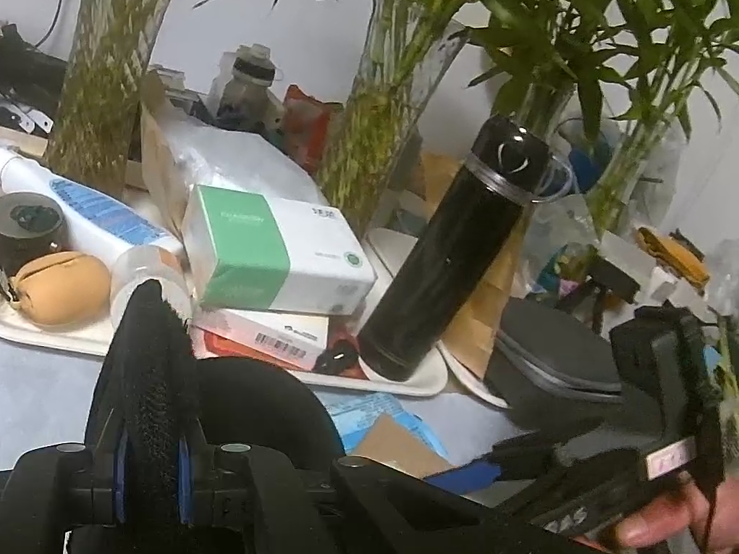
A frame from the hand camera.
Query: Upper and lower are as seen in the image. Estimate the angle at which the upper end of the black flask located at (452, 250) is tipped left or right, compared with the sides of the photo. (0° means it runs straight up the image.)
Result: Right by 32 degrees.
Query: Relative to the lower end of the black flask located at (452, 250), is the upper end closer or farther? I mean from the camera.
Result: Closer.
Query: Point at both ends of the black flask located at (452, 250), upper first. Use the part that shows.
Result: (522, 126) and (372, 369)
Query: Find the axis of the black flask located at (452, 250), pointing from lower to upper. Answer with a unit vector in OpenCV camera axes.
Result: x=0.48, y=-0.78, z=-0.40
